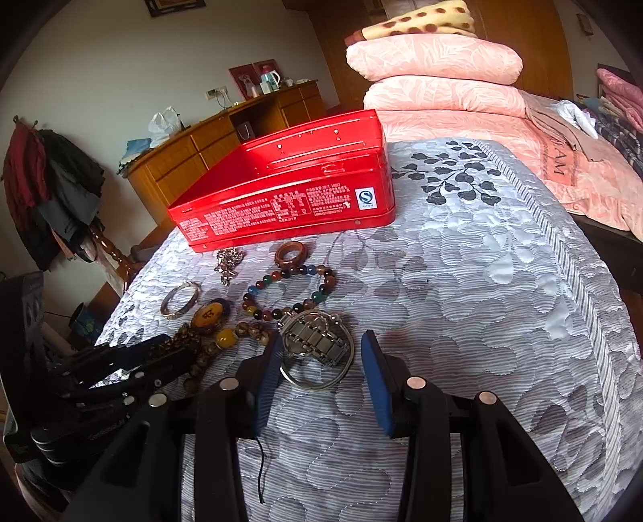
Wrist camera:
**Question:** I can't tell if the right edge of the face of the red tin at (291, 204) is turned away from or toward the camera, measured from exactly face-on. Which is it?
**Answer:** Toward.

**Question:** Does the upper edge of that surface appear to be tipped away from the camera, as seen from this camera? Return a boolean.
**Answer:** False

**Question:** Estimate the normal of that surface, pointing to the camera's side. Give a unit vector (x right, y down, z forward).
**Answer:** (-0.16, 0.69, -0.71)

